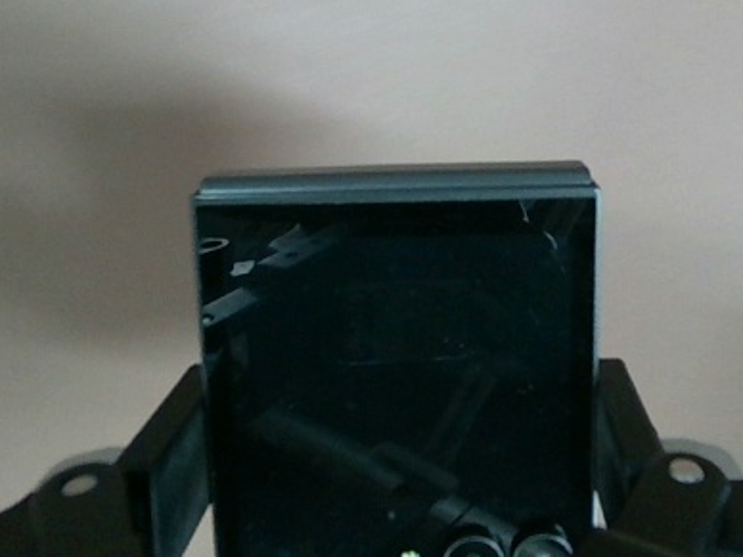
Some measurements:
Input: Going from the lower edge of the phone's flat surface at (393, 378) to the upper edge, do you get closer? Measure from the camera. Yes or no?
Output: yes
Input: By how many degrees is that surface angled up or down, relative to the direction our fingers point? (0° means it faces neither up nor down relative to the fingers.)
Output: down by 1 deg
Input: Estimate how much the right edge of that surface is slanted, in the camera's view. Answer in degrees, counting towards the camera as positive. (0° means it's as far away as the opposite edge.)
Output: 5
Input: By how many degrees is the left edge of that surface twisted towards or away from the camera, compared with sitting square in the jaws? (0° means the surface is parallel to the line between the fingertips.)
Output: 0 deg
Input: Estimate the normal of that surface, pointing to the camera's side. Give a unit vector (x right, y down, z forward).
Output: (-0.11, 0.33, -0.94)
